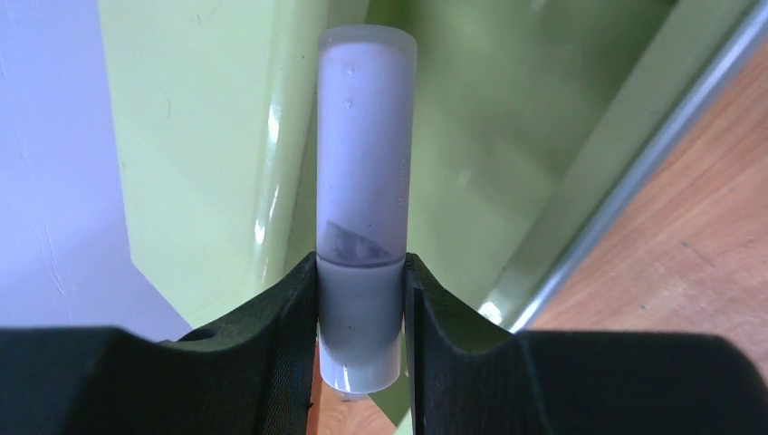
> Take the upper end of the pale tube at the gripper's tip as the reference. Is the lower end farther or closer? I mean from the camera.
Farther
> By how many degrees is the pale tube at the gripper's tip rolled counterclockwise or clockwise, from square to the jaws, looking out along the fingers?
Clockwise by 3°
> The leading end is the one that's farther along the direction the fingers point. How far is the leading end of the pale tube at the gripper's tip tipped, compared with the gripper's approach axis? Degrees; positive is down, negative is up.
-51
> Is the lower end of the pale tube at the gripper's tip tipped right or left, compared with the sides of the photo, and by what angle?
Left by 2°
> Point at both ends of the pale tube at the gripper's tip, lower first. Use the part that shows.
(358,392) and (369,25)
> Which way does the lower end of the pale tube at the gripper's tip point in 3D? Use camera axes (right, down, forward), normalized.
[-0.04, 0.98, 0.19]
